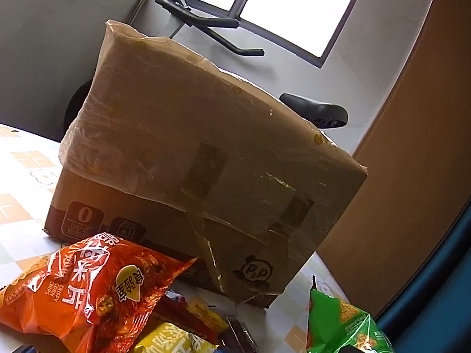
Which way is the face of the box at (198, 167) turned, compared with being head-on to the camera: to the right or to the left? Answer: to the right
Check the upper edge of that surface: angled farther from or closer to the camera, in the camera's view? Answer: closer to the camera
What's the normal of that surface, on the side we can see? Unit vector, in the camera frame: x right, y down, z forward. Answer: [0.23, 0.41, -0.88]
